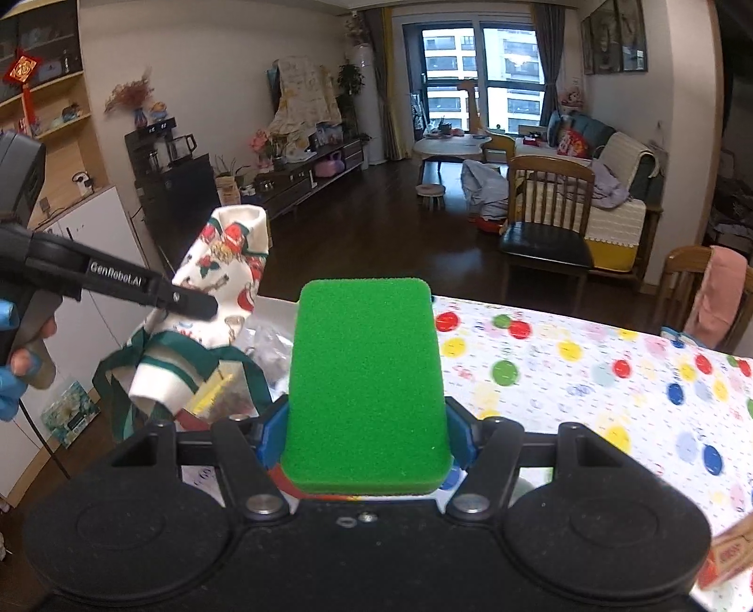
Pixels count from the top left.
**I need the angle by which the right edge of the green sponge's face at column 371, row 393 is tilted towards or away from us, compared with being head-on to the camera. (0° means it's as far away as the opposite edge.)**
Towards by 3 degrees

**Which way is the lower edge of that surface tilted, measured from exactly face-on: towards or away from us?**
Towards

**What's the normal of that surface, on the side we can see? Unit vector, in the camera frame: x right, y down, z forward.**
x=-0.03, y=-0.62, z=-0.79

